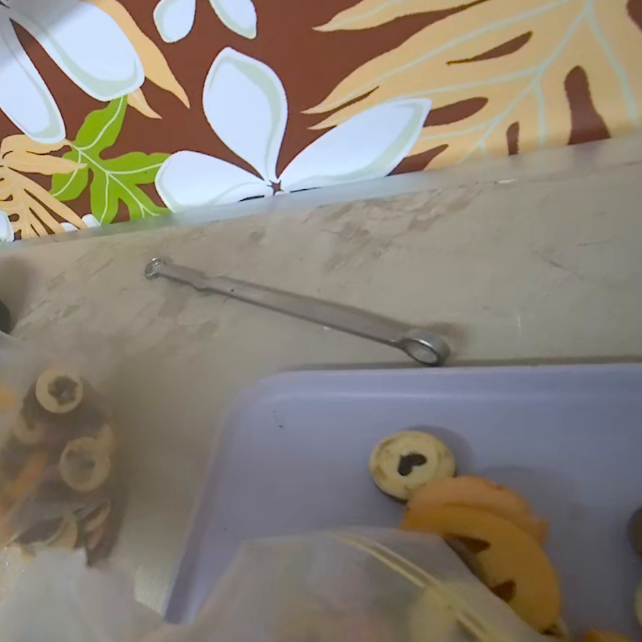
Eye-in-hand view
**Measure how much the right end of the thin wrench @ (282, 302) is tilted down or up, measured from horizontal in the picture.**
15° down

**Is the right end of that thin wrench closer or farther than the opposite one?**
Closer

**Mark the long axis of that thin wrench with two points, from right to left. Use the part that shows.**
(451, 348) and (145, 265)

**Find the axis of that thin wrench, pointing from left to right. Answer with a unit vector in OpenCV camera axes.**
[0.77, 0.26, -0.59]

